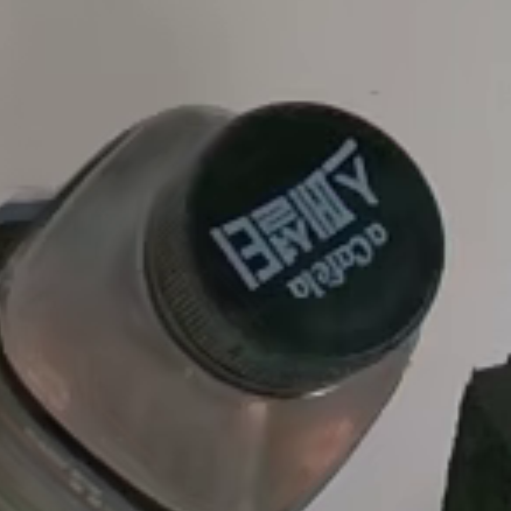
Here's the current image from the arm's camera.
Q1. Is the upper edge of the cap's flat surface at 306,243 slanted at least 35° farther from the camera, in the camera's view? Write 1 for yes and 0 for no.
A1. 0

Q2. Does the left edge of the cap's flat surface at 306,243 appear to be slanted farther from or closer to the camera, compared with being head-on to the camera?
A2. Closer to the camera

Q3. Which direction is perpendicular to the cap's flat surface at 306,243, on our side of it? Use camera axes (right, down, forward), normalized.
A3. [0.35, -0.24, -0.91]

